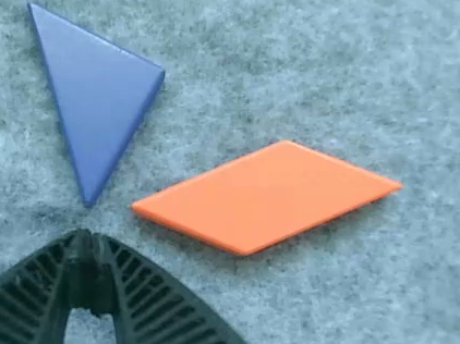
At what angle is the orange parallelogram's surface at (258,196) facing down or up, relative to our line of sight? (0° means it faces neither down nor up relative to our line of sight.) Up by 10 degrees.
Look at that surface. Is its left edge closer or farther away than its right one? Closer.
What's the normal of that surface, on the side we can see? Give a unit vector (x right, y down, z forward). [0.18, -0.21, -0.96]
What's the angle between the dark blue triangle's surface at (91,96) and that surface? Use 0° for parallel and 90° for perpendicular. 1 degree.
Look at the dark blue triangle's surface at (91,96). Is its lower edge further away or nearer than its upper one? Nearer.
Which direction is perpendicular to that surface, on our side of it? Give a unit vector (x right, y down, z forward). [0.19, -0.19, -0.96]
